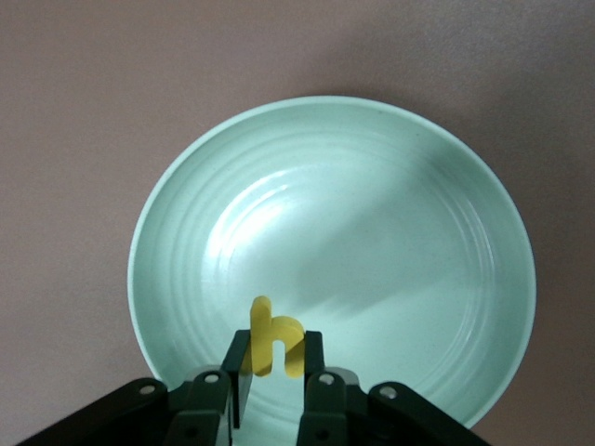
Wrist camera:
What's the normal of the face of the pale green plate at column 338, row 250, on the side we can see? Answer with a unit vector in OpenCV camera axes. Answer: x=-0.12, y=0.22, z=-0.97
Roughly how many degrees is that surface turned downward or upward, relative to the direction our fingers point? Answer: 8° down
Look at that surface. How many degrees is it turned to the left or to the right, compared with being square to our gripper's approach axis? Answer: 6° left
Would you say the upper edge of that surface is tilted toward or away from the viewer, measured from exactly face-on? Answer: Toward
